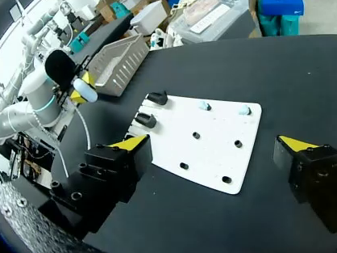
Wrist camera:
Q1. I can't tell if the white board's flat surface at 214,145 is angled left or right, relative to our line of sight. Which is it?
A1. left

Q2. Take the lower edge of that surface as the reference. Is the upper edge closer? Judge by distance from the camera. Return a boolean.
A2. false

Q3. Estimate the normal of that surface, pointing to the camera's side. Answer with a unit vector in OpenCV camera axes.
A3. [-0.57, -0.42, -0.71]

